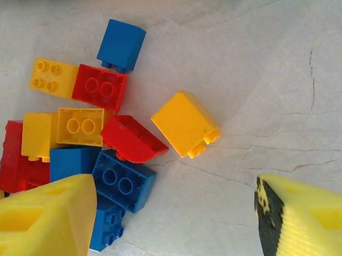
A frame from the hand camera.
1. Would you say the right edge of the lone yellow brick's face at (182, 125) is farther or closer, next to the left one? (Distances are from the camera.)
Closer.
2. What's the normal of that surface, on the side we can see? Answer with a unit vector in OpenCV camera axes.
x=-0.31, y=0.04, z=-0.95
